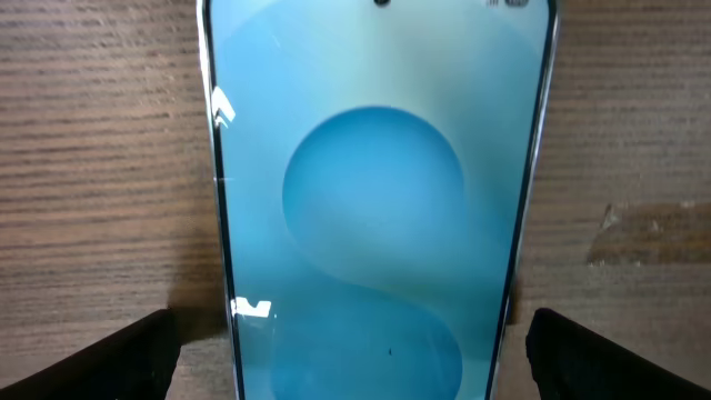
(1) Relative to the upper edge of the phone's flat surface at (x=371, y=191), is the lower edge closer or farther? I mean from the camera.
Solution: farther
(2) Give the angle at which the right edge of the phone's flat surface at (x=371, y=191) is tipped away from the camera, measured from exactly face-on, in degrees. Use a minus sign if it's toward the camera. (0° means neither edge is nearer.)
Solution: 5
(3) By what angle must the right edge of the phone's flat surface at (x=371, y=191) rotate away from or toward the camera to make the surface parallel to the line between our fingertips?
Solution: turn it 3° toward the camera
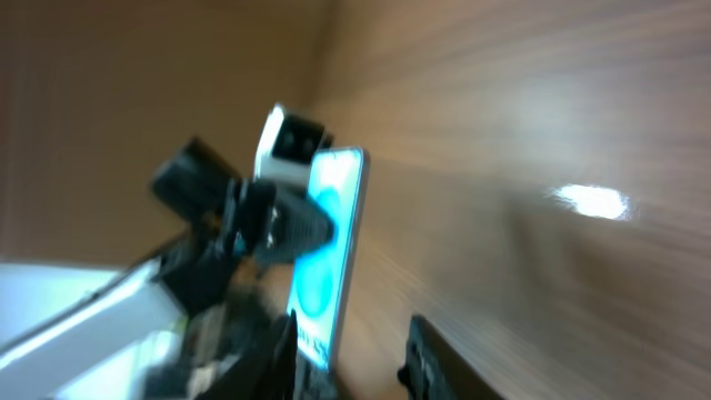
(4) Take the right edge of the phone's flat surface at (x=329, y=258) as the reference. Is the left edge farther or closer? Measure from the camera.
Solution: farther
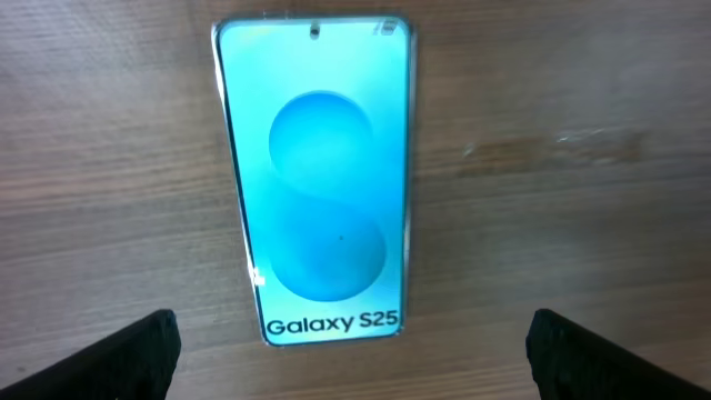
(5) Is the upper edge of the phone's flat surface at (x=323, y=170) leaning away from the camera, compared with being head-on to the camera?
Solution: no
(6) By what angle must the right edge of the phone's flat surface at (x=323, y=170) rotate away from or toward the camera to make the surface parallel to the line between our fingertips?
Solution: turn it 7° toward the camera
